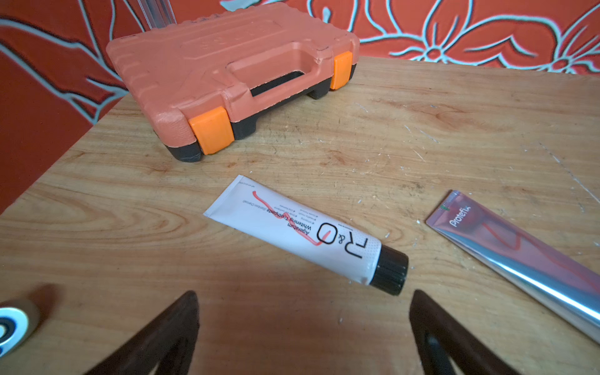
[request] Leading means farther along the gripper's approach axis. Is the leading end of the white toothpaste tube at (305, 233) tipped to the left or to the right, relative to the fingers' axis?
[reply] Left
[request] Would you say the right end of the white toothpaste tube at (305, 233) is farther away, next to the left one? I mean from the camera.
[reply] No
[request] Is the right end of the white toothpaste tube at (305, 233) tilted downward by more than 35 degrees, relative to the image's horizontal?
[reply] No
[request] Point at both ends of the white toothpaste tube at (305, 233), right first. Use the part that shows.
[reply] (405, 279) and (214, 191)
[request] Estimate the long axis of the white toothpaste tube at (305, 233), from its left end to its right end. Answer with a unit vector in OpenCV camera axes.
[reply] (0.87, 0.30, -0.39)
